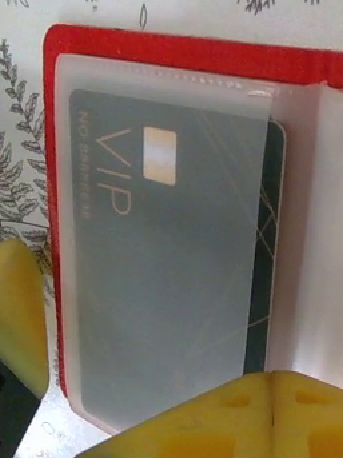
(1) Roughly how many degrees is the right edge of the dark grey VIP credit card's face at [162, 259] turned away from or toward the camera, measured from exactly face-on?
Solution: 43 degrees toward the camera
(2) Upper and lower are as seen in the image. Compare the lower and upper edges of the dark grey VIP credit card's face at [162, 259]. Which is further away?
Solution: the lower edge
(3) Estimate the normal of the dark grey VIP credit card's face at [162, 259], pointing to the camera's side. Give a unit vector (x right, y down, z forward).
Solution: (-0.63, 0.29, -0.72)
